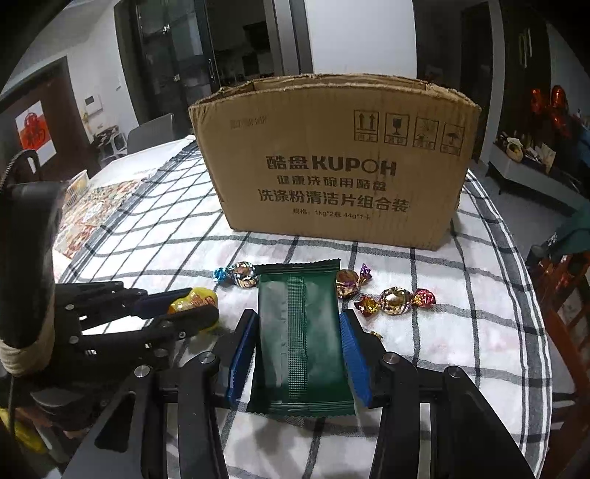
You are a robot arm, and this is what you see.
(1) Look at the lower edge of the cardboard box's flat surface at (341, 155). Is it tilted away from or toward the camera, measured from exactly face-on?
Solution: Away.
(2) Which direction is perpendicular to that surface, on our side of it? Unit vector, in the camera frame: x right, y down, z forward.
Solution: x=-0.25, y=0.72, z=-0.65
